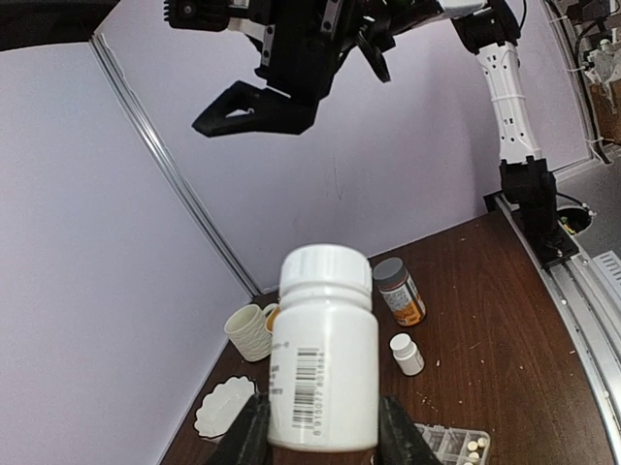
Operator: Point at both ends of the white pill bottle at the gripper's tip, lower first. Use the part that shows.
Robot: [323, 451] and [328, 244]
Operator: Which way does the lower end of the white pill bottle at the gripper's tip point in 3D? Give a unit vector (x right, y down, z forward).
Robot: [-0.04, 0.84, -0.55]
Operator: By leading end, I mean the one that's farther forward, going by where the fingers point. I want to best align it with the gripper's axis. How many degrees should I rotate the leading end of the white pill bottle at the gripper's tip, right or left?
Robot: Turn it left by 1°
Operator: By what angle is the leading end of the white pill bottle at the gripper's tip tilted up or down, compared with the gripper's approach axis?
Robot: Up by 34°
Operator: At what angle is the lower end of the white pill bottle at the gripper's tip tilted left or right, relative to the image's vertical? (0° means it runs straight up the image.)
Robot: Left by 1°
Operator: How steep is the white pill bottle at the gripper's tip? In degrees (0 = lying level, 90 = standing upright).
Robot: 29°
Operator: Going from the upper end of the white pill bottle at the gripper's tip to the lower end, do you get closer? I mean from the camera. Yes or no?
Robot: Yes
